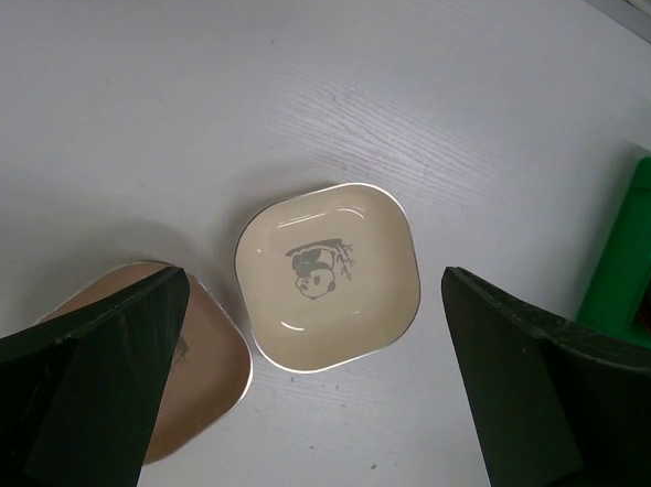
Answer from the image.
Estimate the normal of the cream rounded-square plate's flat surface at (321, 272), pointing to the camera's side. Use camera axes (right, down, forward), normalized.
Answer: [0.24, 0.19, -0.95]
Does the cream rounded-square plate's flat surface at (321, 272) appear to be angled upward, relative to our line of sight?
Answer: No
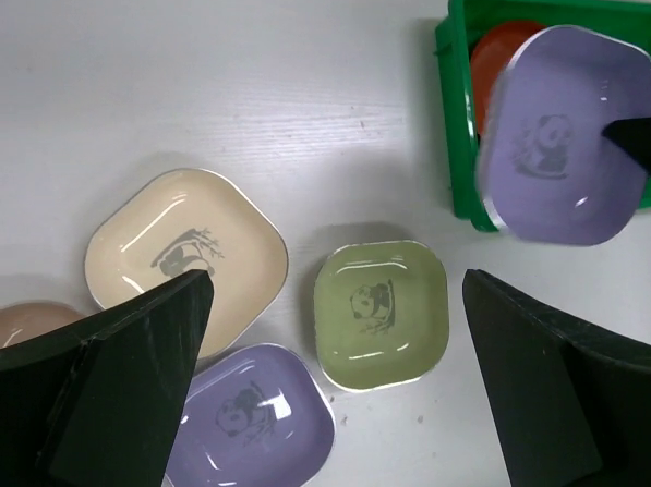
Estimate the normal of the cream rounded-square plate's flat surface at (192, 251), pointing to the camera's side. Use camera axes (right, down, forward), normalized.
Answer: [0.28, 0.04, -0.96]
